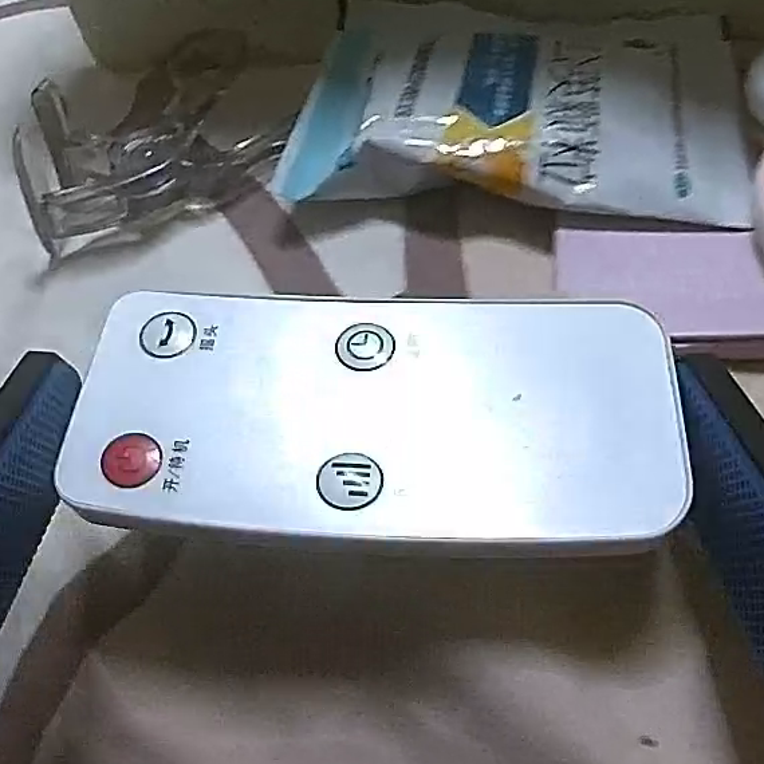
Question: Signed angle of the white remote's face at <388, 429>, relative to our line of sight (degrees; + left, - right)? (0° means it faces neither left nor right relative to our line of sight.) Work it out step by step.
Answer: Normal (right, down, forward): (-0.09, -0.54, -0.84)
Result: 6

